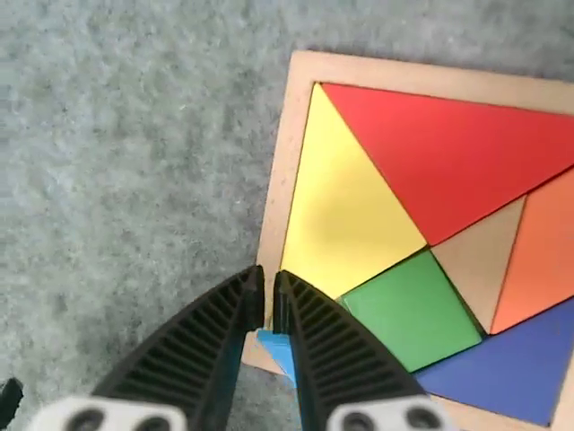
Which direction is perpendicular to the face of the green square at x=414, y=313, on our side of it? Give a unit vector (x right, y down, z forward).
[-0.28, 0.09, -0.95]
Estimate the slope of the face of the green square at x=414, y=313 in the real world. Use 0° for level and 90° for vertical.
2 degrees
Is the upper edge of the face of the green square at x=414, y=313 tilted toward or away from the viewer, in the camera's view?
toward the viewer
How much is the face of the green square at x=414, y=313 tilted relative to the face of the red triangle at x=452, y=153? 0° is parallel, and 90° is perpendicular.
1 degree
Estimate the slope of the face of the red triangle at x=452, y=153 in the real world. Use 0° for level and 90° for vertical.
1 degree
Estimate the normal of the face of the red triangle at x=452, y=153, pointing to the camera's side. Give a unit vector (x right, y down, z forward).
[-0.30, 0.10, -0.95]
